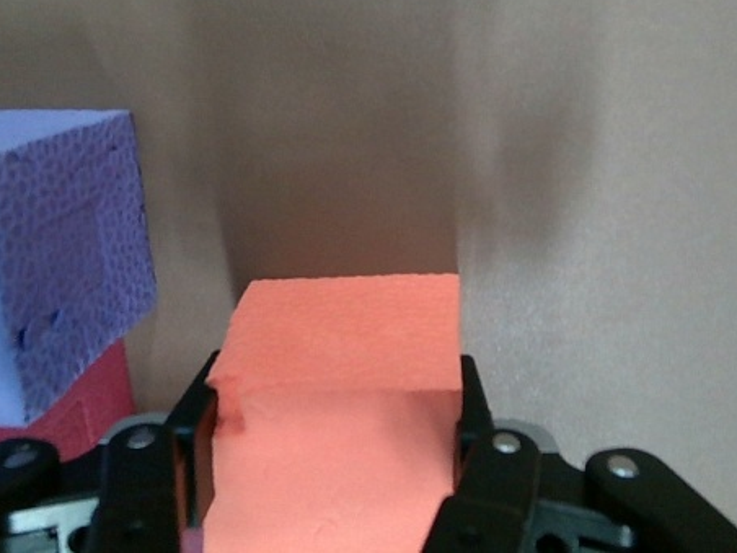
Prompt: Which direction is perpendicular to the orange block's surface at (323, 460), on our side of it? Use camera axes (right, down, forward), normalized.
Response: x=-0.08, y=0.33, z=-0.94

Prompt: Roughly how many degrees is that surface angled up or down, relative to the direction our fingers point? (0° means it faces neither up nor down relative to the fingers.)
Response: 4° down

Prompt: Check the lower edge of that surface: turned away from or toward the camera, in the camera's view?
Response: Away

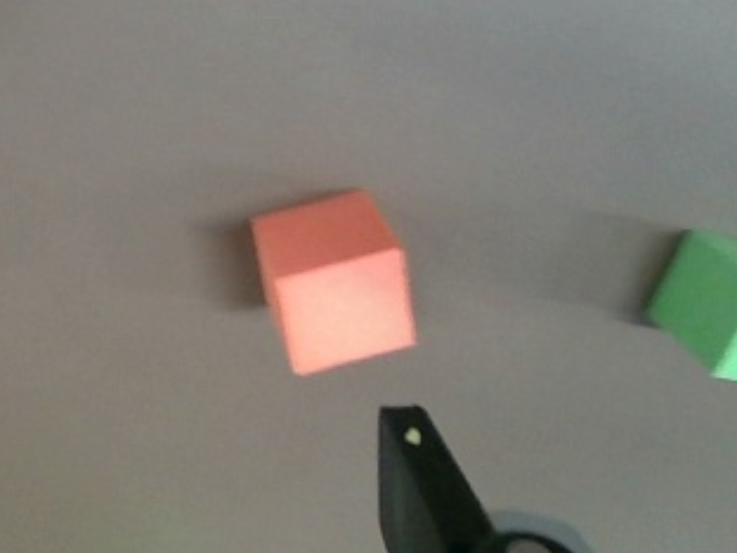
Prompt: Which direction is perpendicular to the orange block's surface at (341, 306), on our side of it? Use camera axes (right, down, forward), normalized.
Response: x=0.29, y=0.54, z=-0.79

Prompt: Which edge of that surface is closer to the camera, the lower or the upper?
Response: Upper

